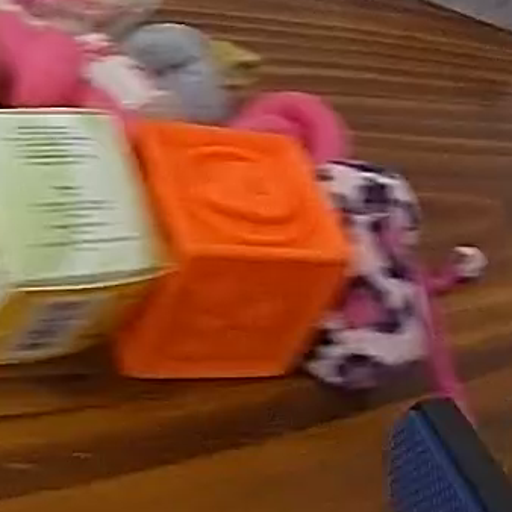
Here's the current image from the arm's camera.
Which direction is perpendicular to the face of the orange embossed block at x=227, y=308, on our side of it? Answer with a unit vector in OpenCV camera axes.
[0.31, 0.70, -0.64]
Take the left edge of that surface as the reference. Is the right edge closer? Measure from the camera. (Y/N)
N
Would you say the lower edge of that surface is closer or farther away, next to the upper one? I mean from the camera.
Farther away
